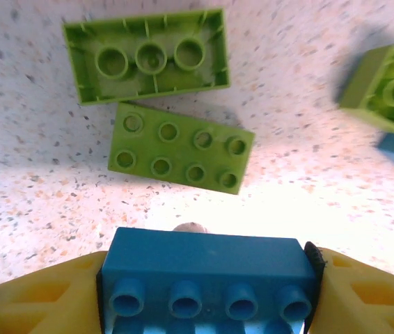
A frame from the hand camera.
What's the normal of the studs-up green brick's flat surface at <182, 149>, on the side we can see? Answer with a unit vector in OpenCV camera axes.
(0.09, 0.27, -0.96)
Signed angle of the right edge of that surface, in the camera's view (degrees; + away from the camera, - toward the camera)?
2
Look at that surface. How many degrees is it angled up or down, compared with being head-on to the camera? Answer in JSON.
{"direction": "down", "degrees": 12}
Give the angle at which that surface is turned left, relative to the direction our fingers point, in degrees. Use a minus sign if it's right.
-8
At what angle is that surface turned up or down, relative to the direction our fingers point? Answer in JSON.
{"direction": "up", "degrees": 11}
